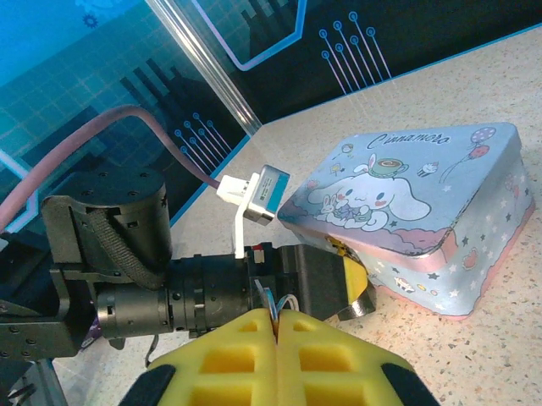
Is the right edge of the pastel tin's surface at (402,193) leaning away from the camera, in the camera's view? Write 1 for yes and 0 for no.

0

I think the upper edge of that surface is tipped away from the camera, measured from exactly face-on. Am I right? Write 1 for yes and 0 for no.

1

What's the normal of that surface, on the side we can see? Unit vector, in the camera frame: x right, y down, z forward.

x=-0.58, y=-0.69, z=-0.43

